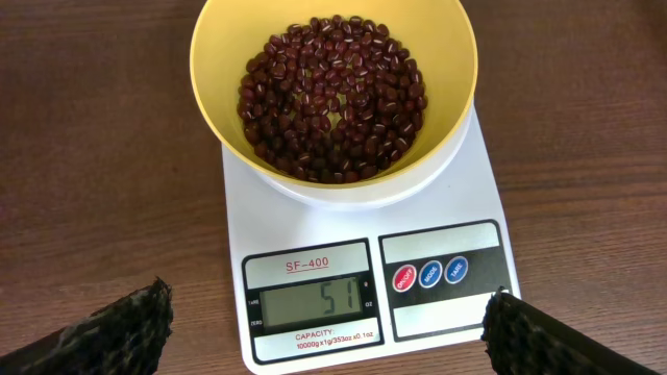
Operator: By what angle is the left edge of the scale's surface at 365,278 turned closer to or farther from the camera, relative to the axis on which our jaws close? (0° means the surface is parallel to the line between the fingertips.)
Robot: closer to the camera by 3 deg
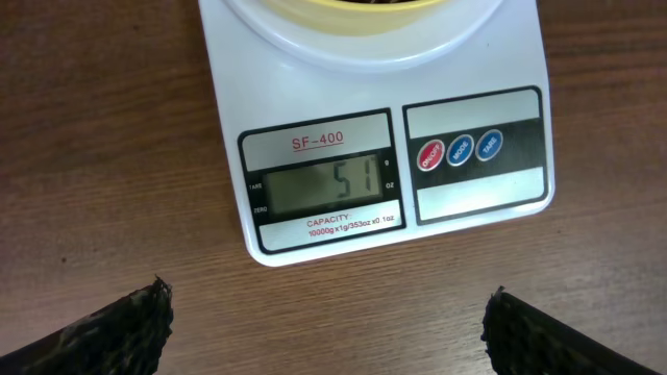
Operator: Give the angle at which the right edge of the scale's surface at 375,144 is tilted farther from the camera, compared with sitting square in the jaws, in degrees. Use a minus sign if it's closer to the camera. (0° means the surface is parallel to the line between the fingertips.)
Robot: 6
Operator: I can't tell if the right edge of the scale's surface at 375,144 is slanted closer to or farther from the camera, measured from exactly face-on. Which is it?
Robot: farther from the camera
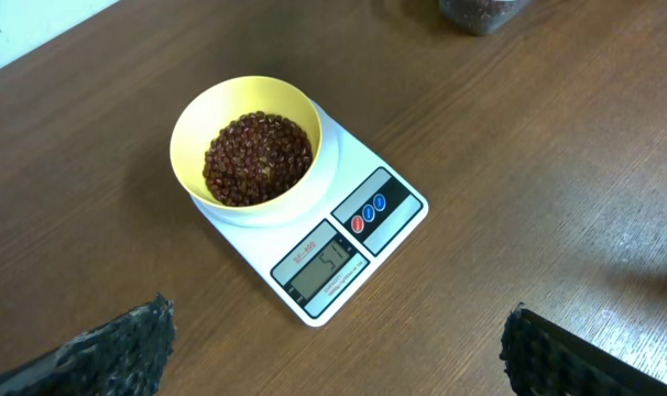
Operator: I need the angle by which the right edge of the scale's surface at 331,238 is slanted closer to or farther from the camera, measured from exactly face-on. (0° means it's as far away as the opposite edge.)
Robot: farther from the camera by 2 deg
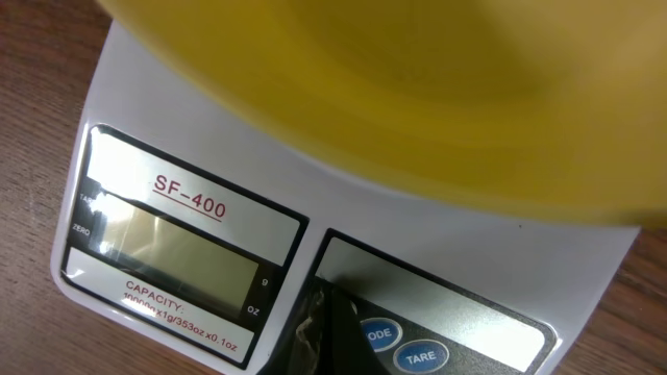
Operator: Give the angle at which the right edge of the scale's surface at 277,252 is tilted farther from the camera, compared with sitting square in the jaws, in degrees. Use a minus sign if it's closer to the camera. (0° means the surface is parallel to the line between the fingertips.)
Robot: -8
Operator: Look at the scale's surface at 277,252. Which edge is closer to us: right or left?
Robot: the right edge
